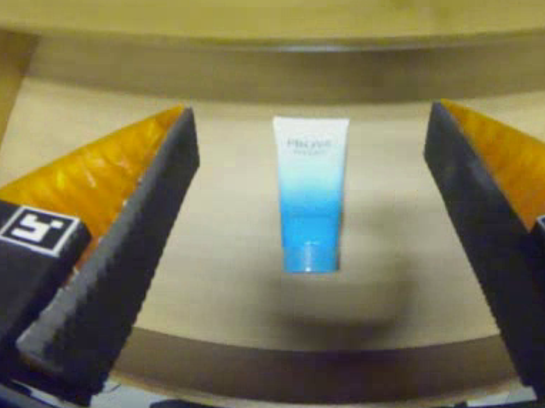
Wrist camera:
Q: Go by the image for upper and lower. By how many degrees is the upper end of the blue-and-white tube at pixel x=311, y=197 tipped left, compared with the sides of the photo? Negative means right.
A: -1
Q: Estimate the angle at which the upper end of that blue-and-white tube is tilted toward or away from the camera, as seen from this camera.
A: toward by 1°
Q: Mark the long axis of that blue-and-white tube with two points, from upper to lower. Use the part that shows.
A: x=313, y=116 and x=309, y=274
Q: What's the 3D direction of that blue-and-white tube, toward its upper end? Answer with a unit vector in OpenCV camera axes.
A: (0.04, -1.00, -0.04)
